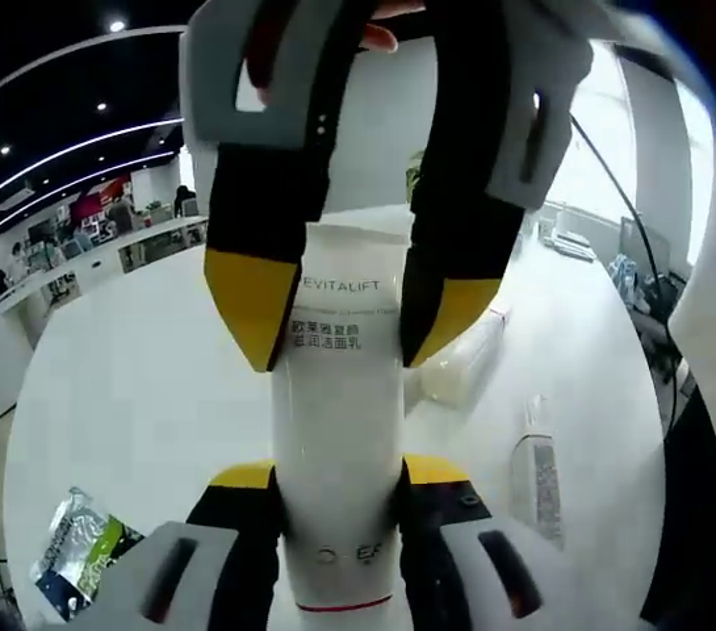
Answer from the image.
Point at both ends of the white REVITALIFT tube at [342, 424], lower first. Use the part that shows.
[335, 616] and [345, 226]
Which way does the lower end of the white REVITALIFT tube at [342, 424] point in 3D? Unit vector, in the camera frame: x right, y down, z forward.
x=0.00, y=0.95, z=-0.31
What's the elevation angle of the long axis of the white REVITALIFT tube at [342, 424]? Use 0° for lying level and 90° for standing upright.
43°
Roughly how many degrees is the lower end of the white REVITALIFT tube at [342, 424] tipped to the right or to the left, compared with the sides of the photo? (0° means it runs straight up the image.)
left by 2°
